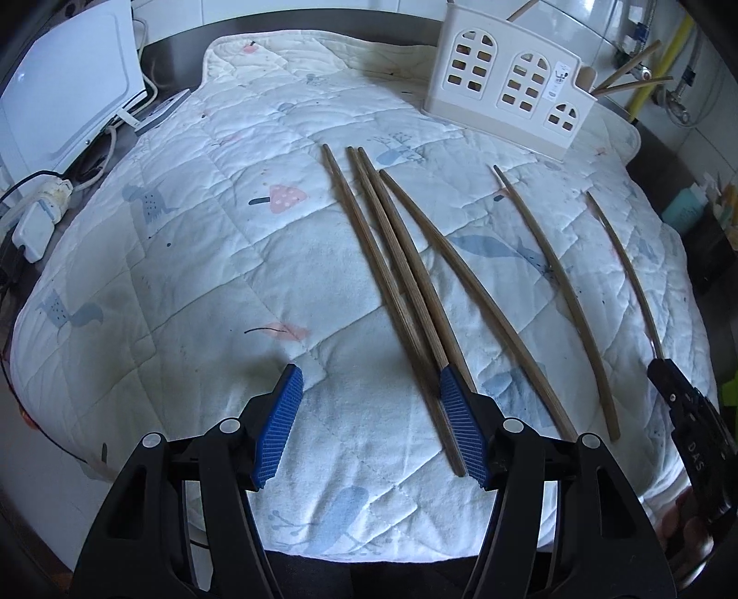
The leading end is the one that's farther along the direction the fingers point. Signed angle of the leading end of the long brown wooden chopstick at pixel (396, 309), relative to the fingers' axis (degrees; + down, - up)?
-48
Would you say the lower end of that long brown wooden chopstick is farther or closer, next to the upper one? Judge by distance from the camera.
closer
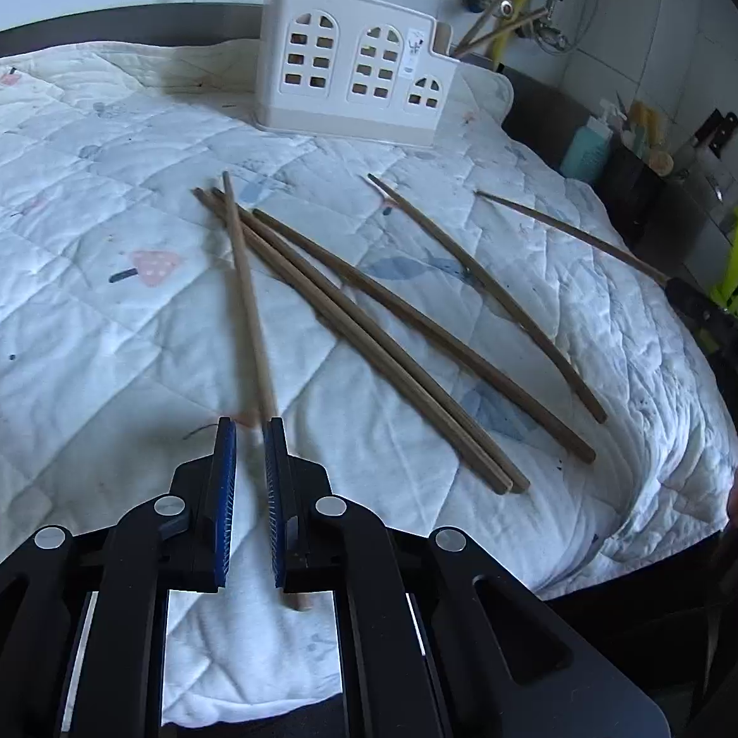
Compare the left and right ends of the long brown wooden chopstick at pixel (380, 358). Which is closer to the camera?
right
